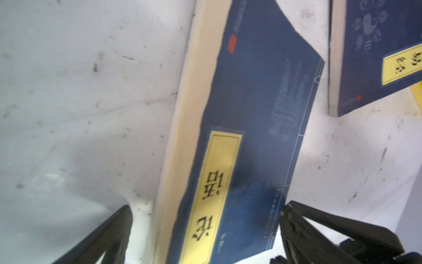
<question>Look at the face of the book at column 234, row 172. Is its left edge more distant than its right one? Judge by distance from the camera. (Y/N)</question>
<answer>N</answer>
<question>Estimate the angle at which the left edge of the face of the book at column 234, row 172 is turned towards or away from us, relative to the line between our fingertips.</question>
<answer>28 deg towards us</answer>
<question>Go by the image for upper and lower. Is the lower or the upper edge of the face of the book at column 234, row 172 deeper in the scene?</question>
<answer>the lower edge</answer>
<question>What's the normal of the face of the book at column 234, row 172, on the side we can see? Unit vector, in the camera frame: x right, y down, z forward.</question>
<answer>(0.50, 0.20, -0.84)</answer>
